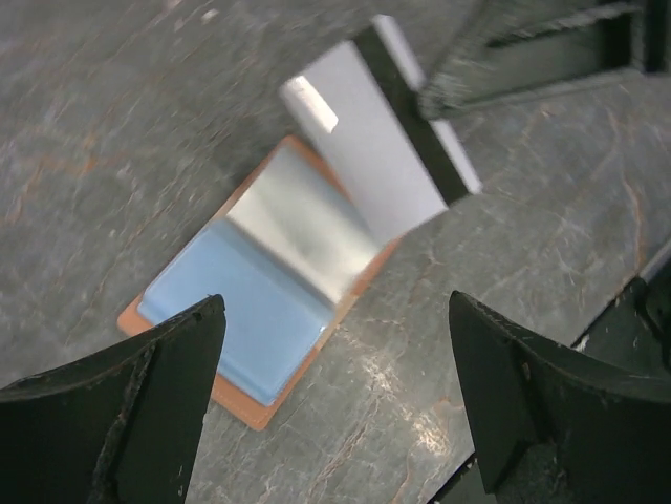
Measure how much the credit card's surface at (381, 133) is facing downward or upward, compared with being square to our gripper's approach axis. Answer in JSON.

{"direction": "up", "degrees": 39}

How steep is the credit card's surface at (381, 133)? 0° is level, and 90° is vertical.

24 deg

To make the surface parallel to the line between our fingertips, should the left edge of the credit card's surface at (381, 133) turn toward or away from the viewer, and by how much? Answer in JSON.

{"turn": "away", "degrees": 4}

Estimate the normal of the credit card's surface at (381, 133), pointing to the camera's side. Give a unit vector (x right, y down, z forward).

[0.06, 0.18, -0.98]

